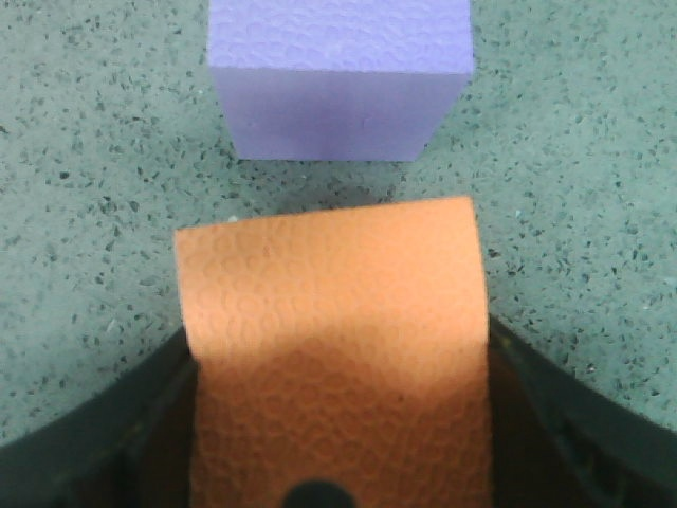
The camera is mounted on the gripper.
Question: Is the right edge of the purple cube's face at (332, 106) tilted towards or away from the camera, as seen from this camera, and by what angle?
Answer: Away from the camera by 1°.

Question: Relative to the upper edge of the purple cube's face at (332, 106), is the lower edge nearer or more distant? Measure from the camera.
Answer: More distant.

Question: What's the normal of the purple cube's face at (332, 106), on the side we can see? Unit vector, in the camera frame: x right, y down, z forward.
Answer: [0.01, 0.99, -0.17]

